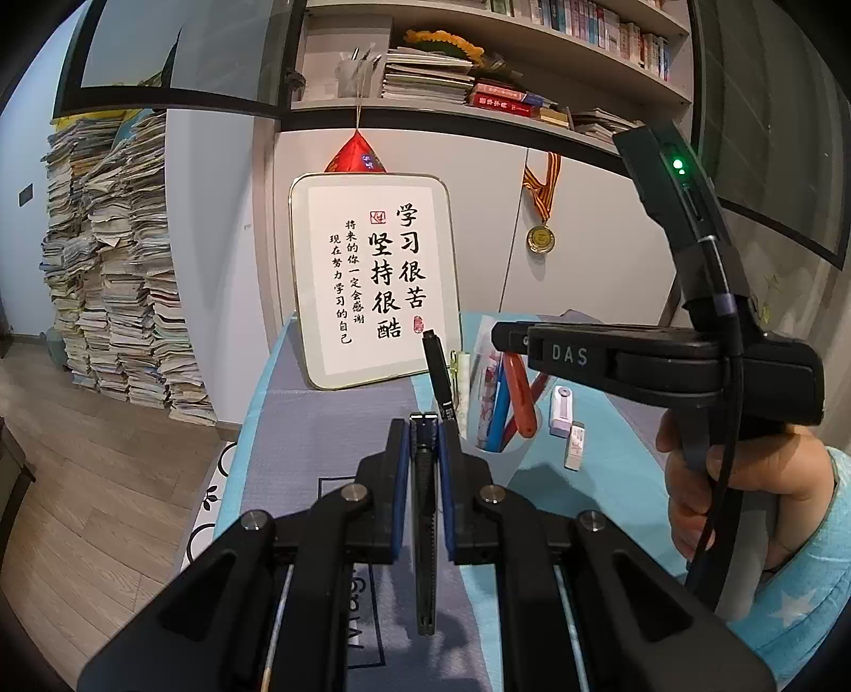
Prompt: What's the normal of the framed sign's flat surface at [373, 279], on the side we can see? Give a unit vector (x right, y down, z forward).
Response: x=0.41, y=0.10, z=-0.91

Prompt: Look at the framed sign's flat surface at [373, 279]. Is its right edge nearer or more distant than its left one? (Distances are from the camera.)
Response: More distant.

